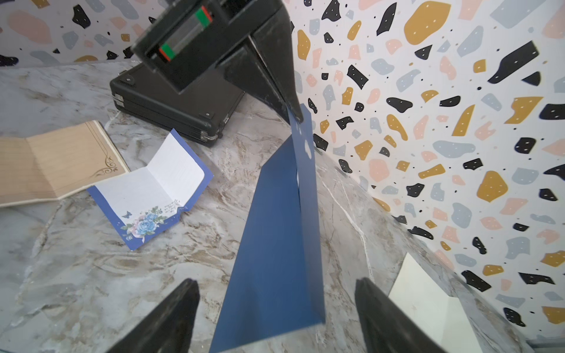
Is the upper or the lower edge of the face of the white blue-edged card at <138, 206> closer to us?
The lower edge
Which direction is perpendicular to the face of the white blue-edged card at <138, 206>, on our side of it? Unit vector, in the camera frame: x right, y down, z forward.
(0.38, -0.68, -0.63)
